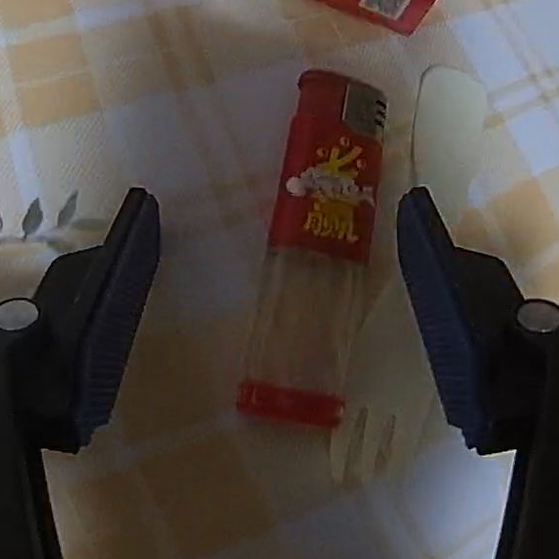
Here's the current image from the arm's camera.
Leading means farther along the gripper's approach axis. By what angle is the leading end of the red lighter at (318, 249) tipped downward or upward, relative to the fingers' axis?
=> 44 degrees upward
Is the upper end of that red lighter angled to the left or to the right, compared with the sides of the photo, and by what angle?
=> 11 degrees to the right
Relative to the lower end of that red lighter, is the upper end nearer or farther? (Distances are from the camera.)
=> farther
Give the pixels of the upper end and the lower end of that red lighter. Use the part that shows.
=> (351, 75) and (281, 420)
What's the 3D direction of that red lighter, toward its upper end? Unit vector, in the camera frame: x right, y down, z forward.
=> (0.21, -0.97, 0.15)
